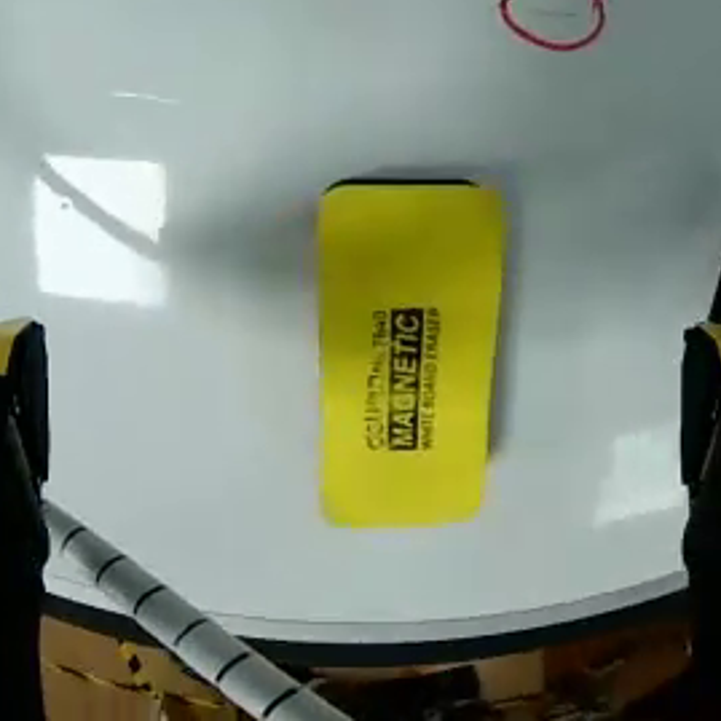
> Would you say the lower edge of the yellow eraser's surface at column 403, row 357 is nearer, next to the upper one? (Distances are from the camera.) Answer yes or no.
no
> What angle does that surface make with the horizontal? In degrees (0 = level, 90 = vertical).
3 degrees
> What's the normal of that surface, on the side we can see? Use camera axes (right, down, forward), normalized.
x=0.00, y=0.39, z=-0.92
